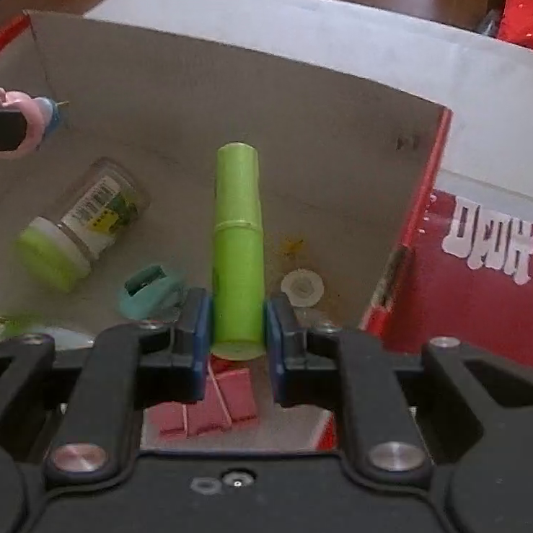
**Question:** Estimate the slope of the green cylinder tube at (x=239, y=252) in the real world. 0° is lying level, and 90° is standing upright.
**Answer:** 2 degrees.

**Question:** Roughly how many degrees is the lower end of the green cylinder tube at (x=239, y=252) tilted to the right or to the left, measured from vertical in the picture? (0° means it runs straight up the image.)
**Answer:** 1 degree to the left.

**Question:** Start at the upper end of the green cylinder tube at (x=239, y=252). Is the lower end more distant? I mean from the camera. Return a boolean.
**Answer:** False

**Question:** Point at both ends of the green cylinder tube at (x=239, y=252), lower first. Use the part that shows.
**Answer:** (x=237, y=361) and (x=240, y=142)

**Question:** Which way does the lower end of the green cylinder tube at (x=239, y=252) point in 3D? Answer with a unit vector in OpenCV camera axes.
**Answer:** (0.02, 0.82, -0.56)

